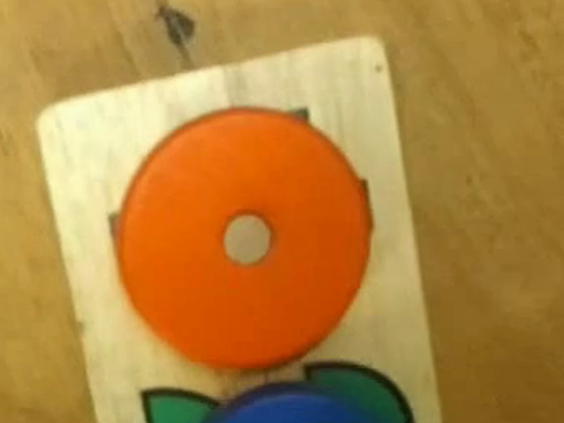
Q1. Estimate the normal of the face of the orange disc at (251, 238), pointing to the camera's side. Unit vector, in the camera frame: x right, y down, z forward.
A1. (0.11, 0.03, -0.99)

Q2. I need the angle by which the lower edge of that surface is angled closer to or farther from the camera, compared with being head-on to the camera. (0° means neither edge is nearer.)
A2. farther by 3 degrees

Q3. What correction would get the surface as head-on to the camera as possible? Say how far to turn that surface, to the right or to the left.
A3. turn it left by 5 degrees

